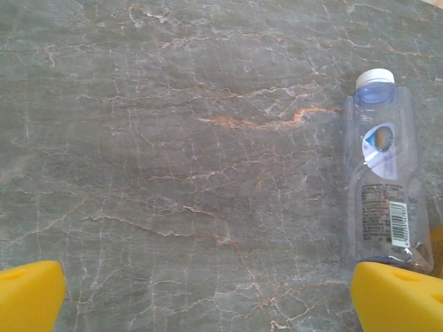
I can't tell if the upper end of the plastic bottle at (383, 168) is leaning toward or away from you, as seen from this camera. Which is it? Away
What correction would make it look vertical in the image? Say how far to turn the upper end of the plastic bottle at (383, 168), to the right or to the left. Turn it 3° right
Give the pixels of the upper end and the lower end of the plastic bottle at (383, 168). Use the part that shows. (377, 68) and (389, 268)
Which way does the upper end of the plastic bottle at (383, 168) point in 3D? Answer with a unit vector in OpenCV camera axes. (0.20, -0.86, 0.47)
